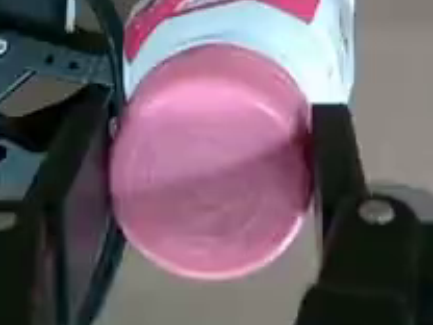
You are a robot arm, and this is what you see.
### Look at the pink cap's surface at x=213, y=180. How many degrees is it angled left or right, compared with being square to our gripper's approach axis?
right by 2 degrees

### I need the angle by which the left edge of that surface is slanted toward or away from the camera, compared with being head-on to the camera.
away by 1 degree

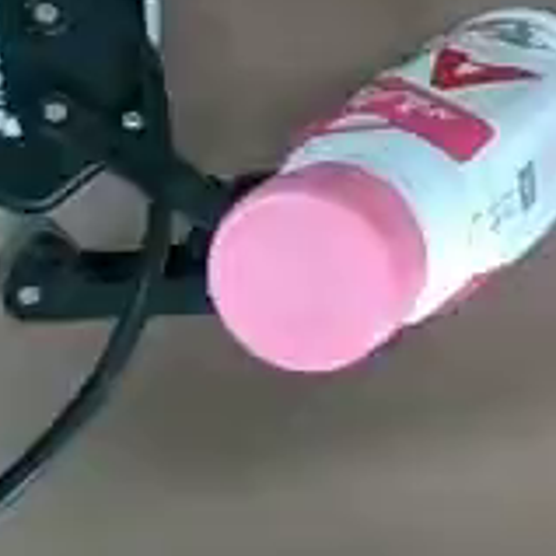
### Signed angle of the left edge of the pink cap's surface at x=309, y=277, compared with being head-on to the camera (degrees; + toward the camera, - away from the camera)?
-17

